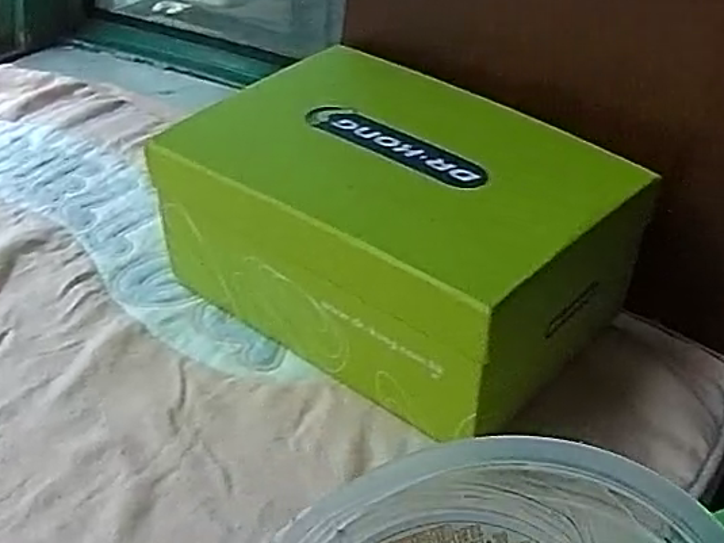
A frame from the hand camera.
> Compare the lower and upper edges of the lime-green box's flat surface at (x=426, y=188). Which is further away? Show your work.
Normal (right, down, forward): (-0.02, -0.78, -0.63)
Result: The upper edge
